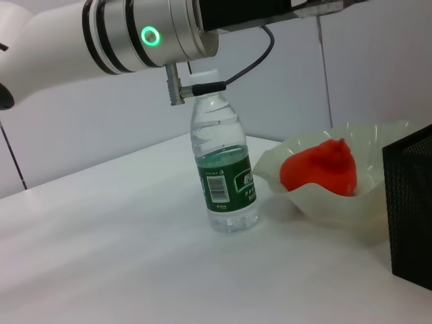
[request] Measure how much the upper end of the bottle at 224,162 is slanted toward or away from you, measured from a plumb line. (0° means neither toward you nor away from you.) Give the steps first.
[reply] Ends: upper 209,94; lower 239,231
Axis, lower to upper (right, down, forward): x=-0.21, y=-0.95, z=-0.22
Up: x=-0.21, y=-0.93, z=-0.32
Result: away by 6°
